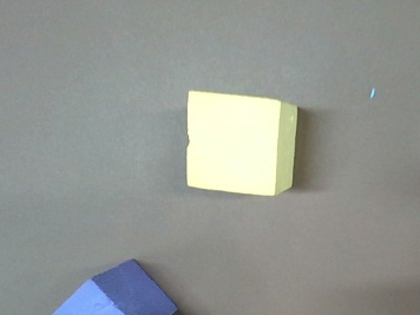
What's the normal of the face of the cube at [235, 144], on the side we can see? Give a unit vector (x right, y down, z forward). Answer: (-0.32, 0.04, -0.95)
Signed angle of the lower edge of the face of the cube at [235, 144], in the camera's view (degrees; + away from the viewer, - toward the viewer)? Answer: 1
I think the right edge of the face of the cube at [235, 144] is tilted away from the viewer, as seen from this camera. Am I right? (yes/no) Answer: No
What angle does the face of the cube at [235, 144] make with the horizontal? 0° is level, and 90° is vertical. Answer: 1°
